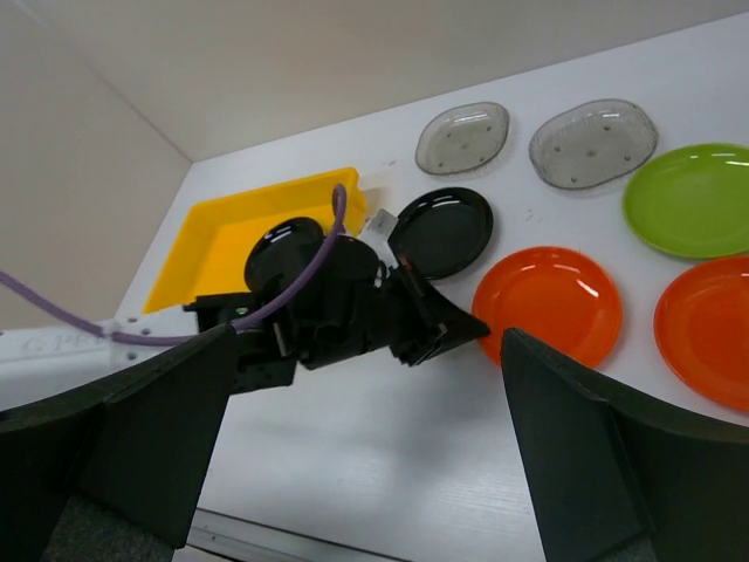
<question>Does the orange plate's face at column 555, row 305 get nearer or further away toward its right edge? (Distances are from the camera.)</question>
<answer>nearer</answer>
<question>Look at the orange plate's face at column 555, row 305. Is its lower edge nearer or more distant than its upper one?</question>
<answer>nearer</answer>
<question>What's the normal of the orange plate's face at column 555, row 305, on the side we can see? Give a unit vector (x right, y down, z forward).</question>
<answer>x=-0.46, y=-0.50, z=-0.73</answer>
